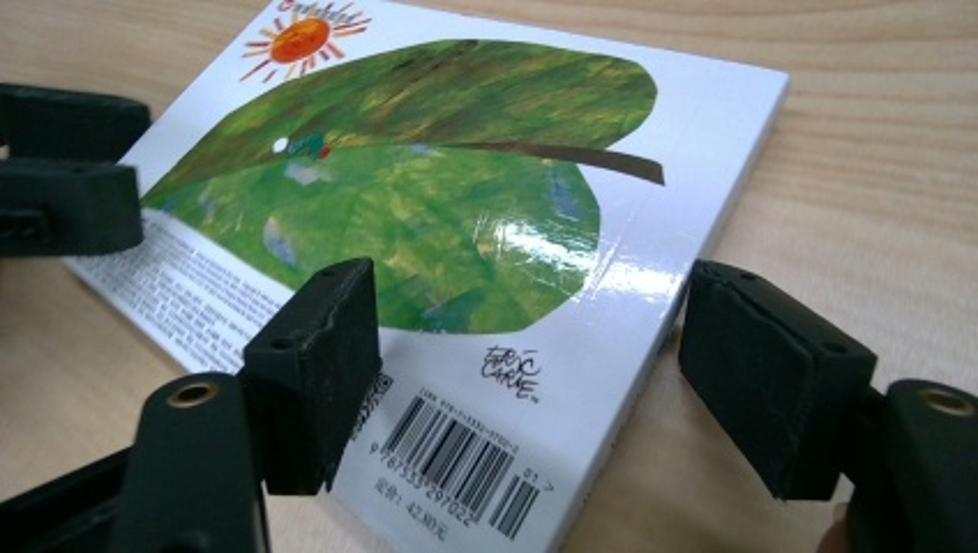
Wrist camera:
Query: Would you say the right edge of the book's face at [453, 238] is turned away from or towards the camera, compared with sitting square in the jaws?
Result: towards
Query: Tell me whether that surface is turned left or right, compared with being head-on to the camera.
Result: left
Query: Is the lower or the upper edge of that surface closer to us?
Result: lower
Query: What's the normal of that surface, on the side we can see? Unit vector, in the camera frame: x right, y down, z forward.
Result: x=-0.25, y=-0.42, z=-0.87
